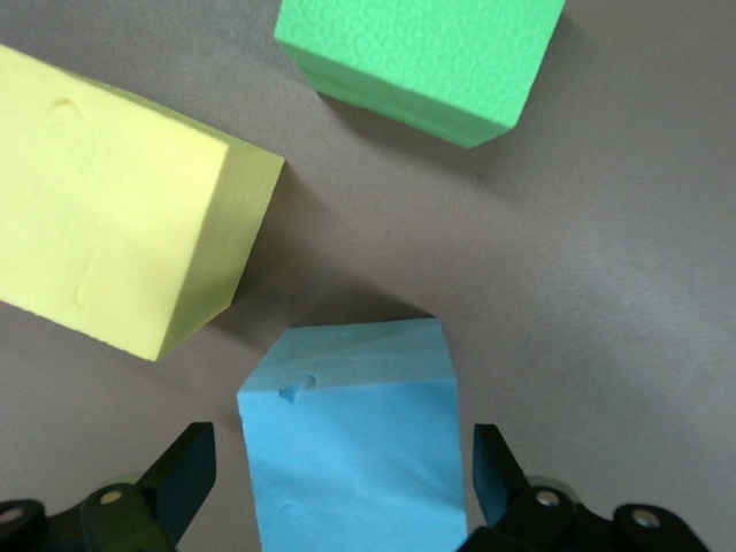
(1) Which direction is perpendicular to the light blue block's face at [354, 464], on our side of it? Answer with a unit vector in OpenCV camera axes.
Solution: x=-0.03, y=0.17, z=-0.98
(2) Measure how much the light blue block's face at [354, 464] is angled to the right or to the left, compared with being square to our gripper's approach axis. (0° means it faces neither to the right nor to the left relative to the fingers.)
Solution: 1° left
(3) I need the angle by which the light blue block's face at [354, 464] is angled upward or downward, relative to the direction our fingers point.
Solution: 6° down
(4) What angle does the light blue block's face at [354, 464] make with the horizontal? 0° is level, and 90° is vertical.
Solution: 1°
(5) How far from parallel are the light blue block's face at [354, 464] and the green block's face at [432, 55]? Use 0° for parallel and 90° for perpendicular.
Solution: 2°
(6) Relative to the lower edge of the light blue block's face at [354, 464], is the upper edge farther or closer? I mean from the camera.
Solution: closer
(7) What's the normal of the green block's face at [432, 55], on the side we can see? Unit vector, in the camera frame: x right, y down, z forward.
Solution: x=-0.04, y=0.20, z=-0.98
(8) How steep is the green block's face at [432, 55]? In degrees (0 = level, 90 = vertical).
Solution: 0°
